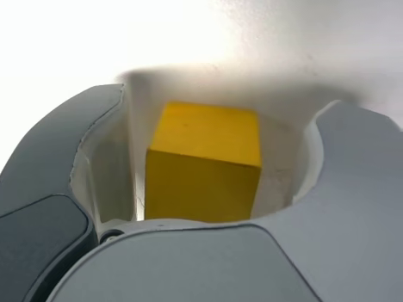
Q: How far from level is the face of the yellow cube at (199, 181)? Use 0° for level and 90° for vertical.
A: 6°
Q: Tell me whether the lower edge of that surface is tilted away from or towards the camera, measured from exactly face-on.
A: Away
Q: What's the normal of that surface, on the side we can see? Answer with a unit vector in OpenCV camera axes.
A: [-0.09, 0.48, -0.87]
